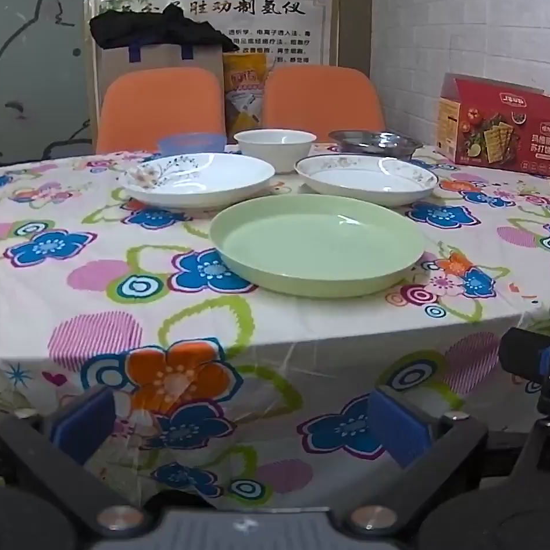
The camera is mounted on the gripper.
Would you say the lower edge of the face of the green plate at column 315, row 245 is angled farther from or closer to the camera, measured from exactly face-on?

closer to the camera

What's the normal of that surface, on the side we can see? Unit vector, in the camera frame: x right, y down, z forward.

(0.03, -0.88, -0.47)

